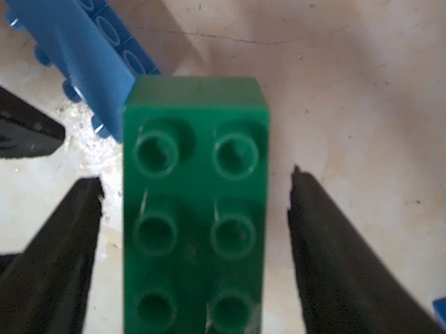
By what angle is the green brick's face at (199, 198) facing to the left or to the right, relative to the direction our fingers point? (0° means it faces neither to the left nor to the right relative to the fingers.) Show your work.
Normal (right, down, forward): [0.08, 0.40, -0.92]
Fingers: [-0.06, -0.76, 0.64]
Result: 0 deg.
